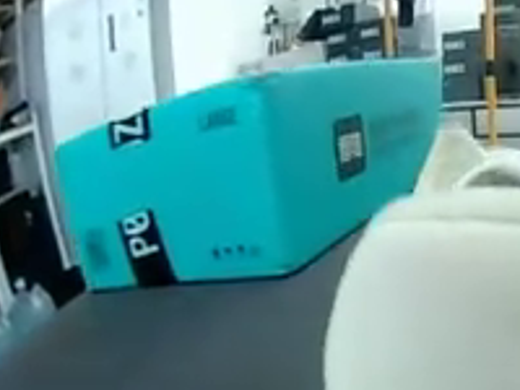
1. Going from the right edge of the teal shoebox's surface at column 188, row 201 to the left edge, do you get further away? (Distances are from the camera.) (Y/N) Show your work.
Normal (right, down, forward): x=-0.55, y=0.27, z=-0.79
Result: Y
